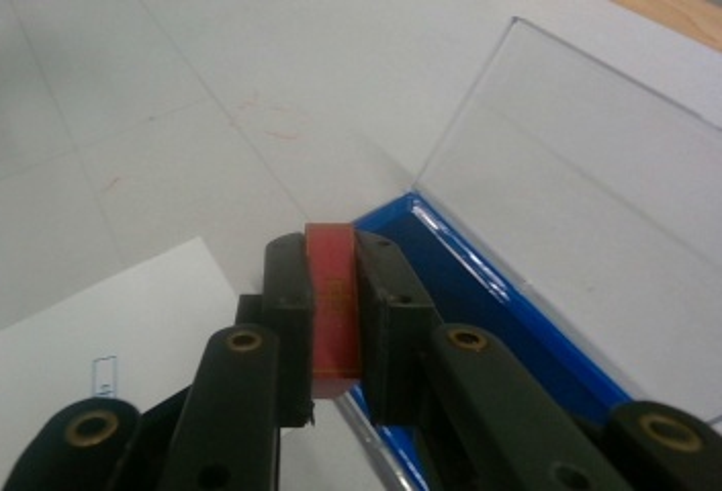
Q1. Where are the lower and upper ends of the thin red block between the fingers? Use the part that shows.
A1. column 339, row 397 and column 329, row 223

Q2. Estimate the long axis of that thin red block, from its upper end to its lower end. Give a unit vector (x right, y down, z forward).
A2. (0.08, 0.86, -0.51)

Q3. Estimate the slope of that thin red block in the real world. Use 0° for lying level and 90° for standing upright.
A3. 3 degrees

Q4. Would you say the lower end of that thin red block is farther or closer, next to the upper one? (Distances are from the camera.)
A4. Closer

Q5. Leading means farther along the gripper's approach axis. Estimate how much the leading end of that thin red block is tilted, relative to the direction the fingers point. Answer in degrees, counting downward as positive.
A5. -41

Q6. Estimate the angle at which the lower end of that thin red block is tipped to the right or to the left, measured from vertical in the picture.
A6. 3 degrees right

